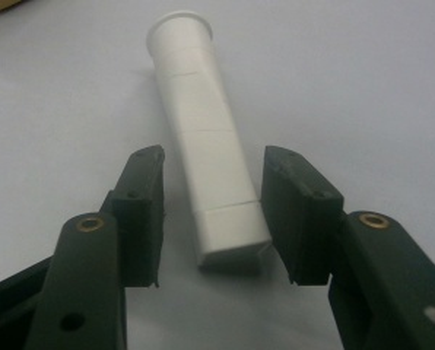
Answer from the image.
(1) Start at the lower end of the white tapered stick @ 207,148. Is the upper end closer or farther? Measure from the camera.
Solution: Farther
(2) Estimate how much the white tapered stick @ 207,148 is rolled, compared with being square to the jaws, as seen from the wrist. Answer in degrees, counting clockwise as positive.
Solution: -17
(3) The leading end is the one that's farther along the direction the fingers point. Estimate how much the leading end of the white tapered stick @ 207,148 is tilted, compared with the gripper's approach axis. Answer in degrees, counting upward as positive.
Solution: 49
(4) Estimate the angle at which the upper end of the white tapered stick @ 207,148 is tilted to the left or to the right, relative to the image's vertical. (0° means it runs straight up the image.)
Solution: 15 degrees left
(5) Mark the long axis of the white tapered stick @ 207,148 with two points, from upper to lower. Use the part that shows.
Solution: 170,13 and 242,277
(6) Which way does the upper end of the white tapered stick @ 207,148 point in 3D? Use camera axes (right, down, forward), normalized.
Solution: [-0.25, -0.90, 0.36]
